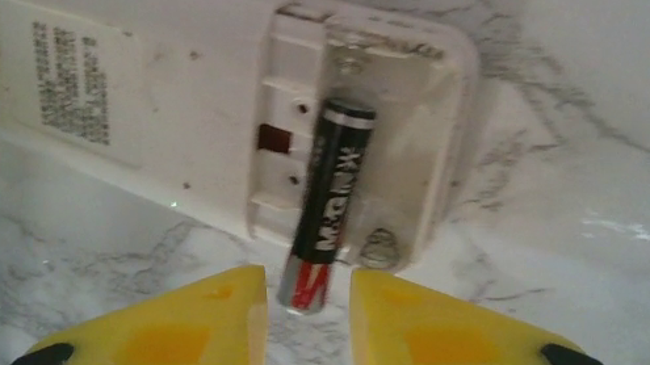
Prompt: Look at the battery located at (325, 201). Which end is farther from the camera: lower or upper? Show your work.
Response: Ends: lower (300, 313); upper (348, 97)
Axis, upper to lower (right, down, forward): [-0.20, 0.88, 0.43]
Result: Lower

